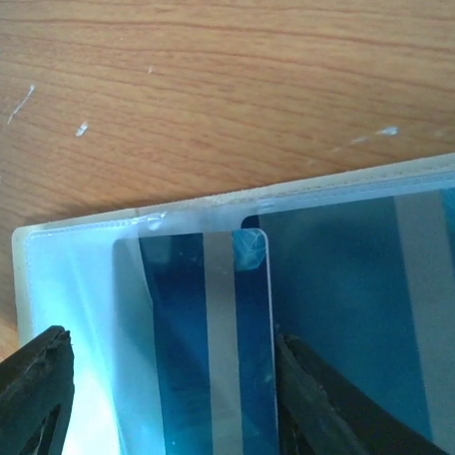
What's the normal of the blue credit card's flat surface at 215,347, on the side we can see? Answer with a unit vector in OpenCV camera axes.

x=-0.32, y=-0.03, z=-0.95

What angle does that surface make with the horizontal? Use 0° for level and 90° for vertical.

2 deg

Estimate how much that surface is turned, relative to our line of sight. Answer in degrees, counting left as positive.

22

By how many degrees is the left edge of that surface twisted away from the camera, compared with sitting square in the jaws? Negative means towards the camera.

26

